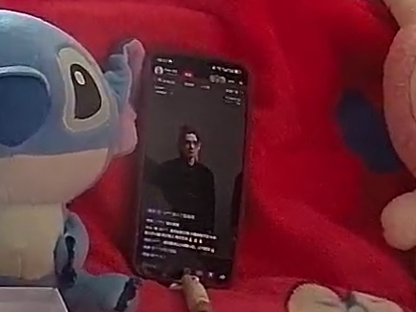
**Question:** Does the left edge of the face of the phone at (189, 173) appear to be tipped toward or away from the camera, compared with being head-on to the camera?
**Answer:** toward the camera

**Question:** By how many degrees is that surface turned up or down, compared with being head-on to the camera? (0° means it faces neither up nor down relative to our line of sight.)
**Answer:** up by 2 deg

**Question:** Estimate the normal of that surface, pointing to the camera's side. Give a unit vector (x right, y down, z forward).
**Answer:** [0.17, -0.05, -0.98]

